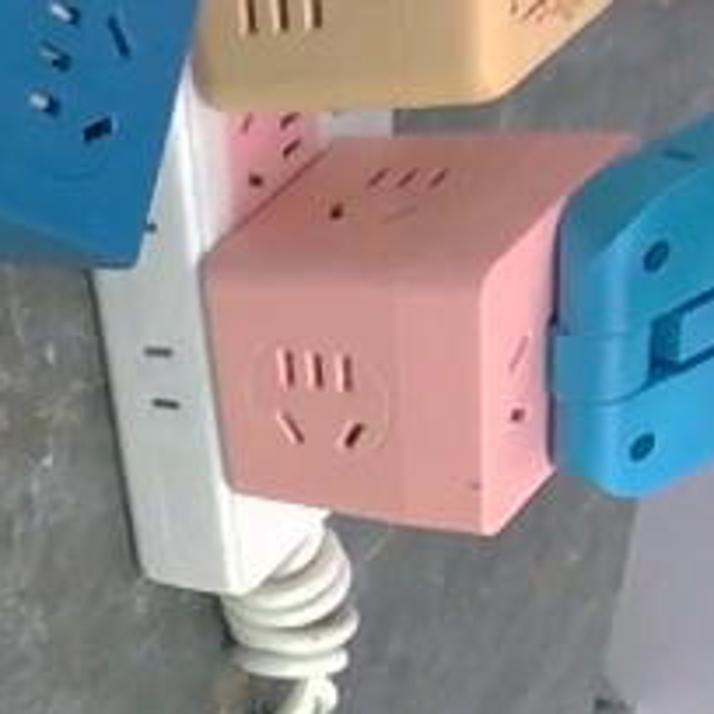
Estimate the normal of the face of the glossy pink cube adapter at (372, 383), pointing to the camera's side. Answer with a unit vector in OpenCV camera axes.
(-0.47, 0.44, -0.76)
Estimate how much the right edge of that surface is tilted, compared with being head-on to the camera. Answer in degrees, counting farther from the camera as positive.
-32
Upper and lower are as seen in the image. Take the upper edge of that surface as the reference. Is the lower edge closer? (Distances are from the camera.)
No
